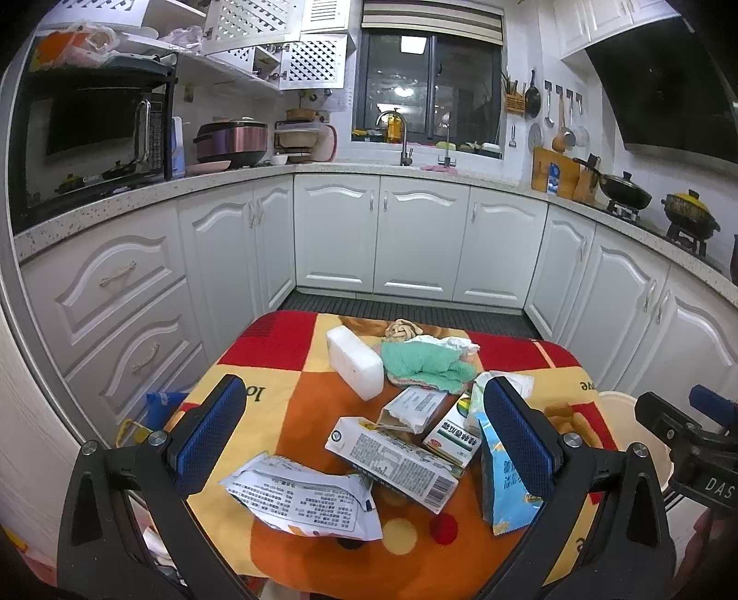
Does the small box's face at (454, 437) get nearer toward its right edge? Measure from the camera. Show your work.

Normal (right, down, forward): x=0.09, y=-0.89, z=-0.46
Result: No.

